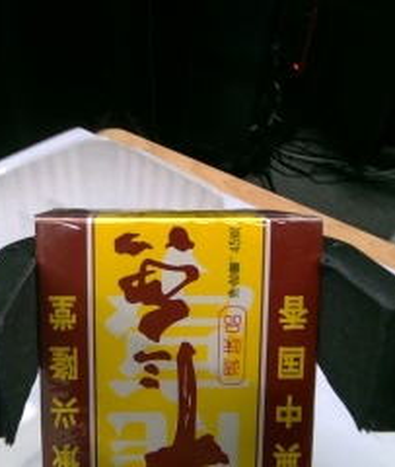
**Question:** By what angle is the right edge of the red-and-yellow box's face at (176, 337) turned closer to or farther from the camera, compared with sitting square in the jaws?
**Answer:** 1 deg closer.

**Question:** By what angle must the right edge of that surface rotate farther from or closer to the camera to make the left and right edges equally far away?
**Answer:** Turn it 5 deg closer to the camera.

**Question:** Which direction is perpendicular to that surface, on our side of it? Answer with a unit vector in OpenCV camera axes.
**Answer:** (0.13, 0.06, -0.99)

